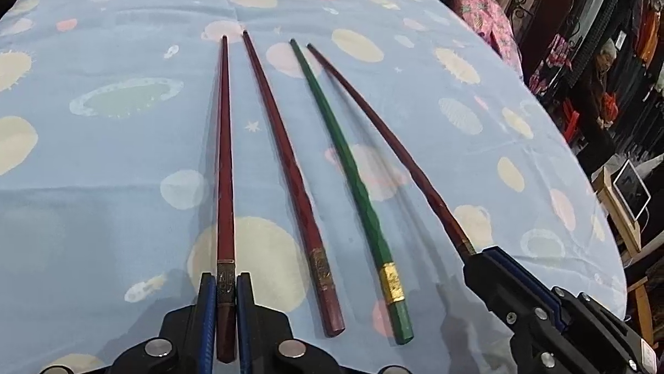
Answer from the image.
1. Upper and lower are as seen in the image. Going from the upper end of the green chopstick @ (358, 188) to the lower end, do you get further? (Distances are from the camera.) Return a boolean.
False
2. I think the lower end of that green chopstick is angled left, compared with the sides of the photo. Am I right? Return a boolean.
False
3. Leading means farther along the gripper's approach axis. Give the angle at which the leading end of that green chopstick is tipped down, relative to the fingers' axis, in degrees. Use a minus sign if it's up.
-40
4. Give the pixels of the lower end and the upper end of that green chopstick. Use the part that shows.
(405, 343) and (291, 39)
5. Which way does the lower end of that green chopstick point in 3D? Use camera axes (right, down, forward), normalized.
x=0.28, y=0.81, z=-0.52
